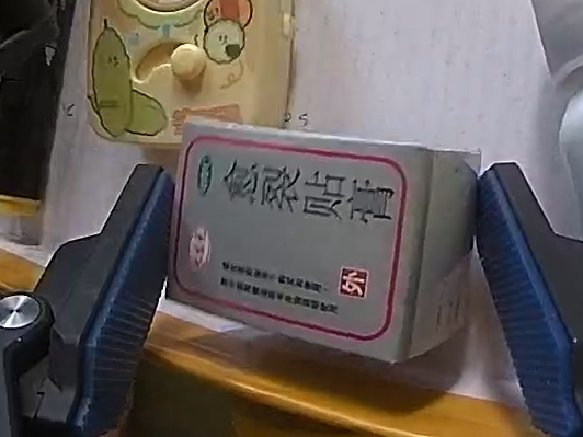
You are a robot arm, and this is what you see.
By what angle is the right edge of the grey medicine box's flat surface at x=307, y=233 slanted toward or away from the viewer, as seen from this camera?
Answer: toward the viewer by 25°
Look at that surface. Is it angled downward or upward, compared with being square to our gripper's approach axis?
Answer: upward
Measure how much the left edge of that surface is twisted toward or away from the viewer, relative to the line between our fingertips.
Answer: away from the viewer by 24°
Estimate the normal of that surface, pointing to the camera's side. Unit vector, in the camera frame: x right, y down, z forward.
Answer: [-0.45, 0.09, -0.89]
